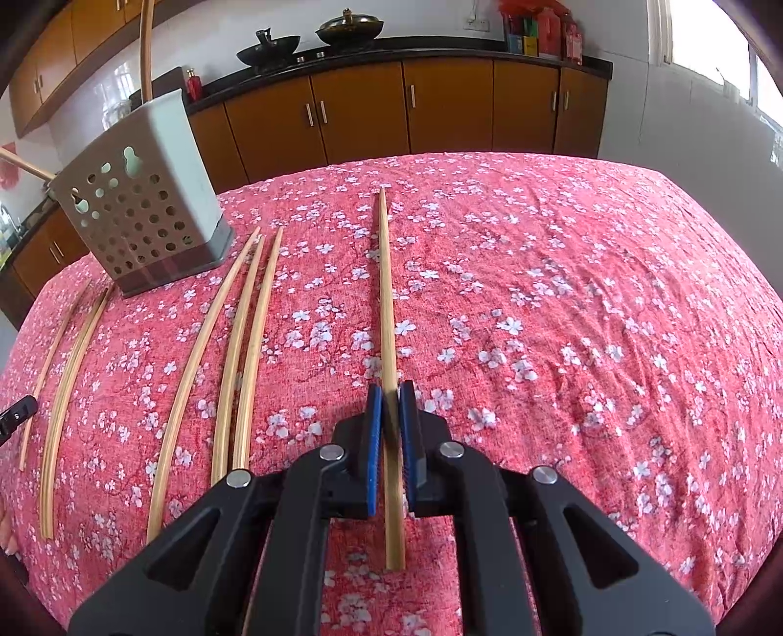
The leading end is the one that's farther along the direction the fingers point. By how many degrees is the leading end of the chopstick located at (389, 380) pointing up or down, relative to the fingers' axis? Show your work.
Ends: upper (382, 187); lower (397, 570)
Axis, lower to upper (right, down, forward): (-0.04, -0.76, 0.65)
Fingers: (0.00, -0.26, 0.97)
Result: 35 degrees up
